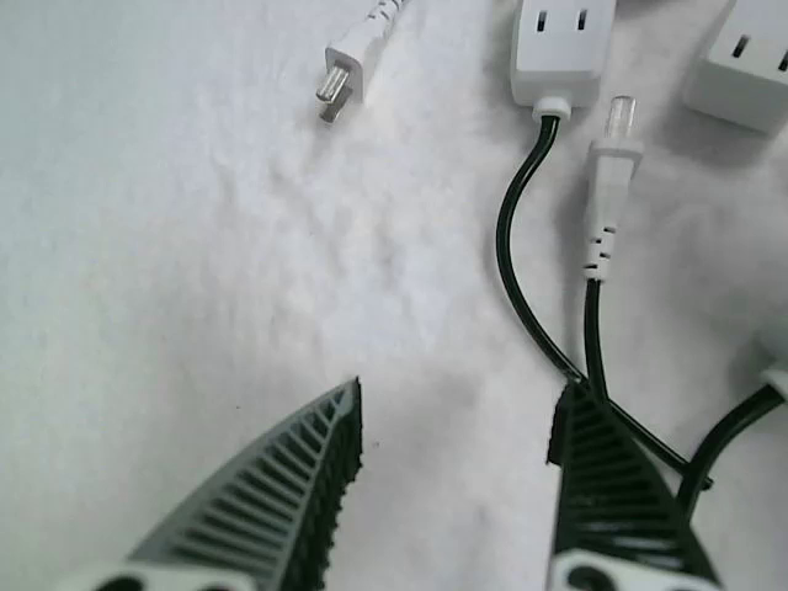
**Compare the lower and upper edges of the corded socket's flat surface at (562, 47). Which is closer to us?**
the lower edge

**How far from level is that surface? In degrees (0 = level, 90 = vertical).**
3 degrees

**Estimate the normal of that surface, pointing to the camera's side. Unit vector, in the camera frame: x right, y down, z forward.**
[-0.26, -0.16, -0.95]

